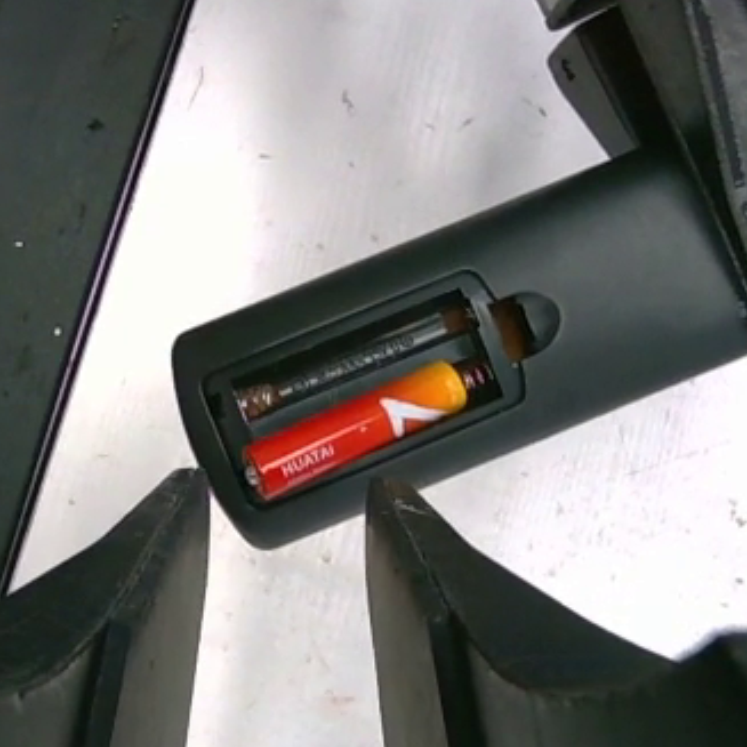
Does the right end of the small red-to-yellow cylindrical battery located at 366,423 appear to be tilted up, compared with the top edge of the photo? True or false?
True.
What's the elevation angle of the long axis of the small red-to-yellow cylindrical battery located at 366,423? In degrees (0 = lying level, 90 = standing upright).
5 degrees.
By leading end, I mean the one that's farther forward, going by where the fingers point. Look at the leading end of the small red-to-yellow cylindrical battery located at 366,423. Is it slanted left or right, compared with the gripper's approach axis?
Right.
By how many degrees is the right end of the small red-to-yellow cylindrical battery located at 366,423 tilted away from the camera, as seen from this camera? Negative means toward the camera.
8
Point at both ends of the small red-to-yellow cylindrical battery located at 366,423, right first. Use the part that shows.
485,369 and 248,476
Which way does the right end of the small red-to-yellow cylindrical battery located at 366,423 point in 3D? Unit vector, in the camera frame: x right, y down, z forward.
(0.90, -0.40, 0.16)
